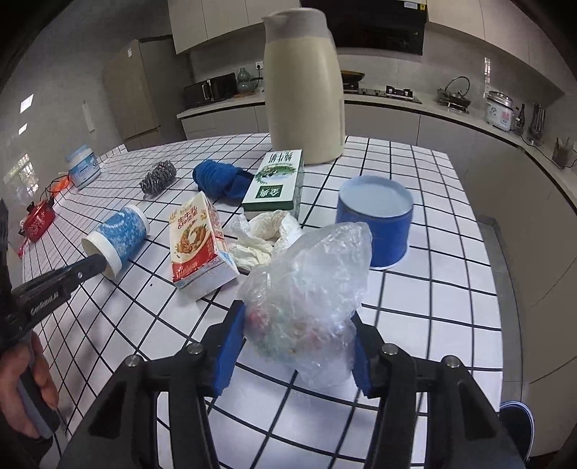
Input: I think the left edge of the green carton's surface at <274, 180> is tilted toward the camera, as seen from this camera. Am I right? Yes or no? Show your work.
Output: Normal (right, down, forward): [-0.13, -0.70, -0.70]
Result: no
